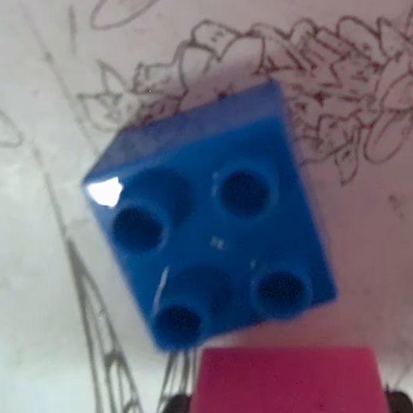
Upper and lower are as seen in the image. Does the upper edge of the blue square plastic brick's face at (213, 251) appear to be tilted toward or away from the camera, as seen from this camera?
Toward
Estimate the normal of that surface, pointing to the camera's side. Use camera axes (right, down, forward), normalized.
[-0.06, 0.45, -0.89]
